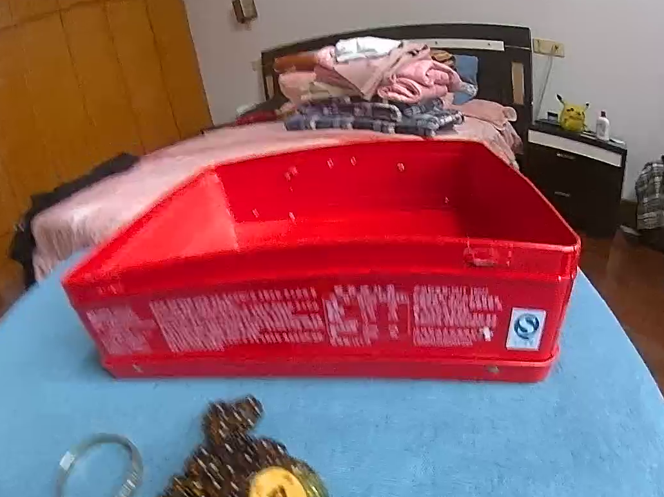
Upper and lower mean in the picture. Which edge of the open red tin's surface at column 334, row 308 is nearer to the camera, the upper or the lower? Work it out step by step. Normal (right, down, forward): x=-0.14, y=0.41, z=-0.90
Result: the upper edge
